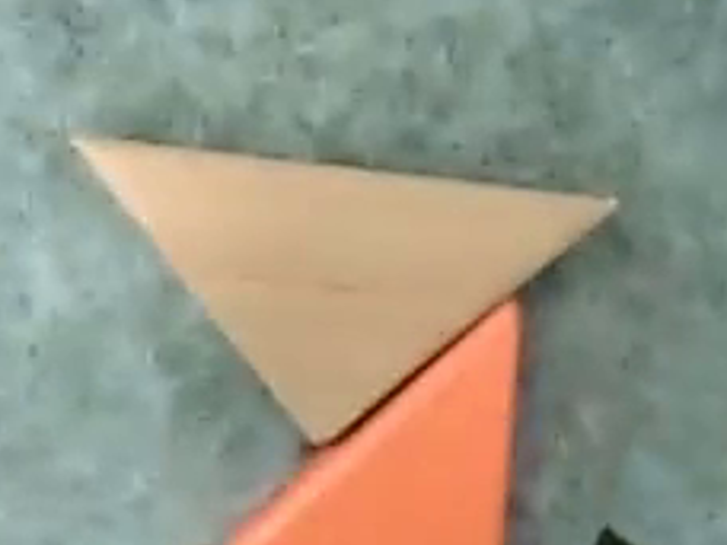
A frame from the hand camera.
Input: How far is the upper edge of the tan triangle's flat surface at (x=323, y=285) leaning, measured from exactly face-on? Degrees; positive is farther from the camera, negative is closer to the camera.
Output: -4
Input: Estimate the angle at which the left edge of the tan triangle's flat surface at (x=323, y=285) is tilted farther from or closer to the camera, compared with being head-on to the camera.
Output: 0°
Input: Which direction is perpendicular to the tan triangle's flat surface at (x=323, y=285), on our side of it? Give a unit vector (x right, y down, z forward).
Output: [0.02, 0.06, -1.00]
